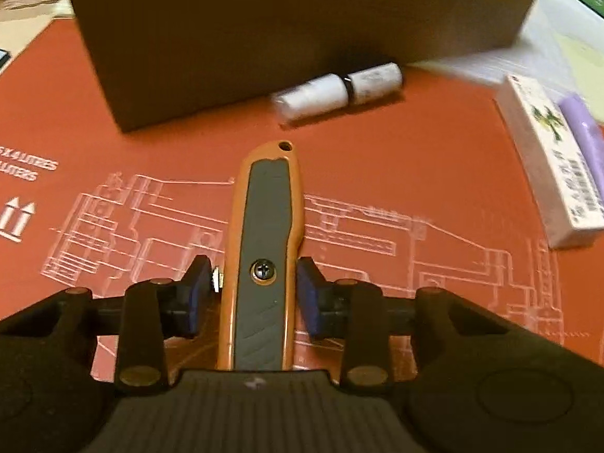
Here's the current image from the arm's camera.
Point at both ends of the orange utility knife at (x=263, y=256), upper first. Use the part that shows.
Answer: (x=272, y=139) and (x=252, y=372)
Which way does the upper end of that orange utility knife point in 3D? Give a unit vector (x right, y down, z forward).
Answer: [0.02, -0.89, 0.46]
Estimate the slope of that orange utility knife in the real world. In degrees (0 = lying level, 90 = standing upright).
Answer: 1°
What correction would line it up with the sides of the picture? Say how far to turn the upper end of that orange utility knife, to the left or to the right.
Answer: turn it to the left by 5°
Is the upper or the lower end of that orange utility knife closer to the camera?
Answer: the lower end
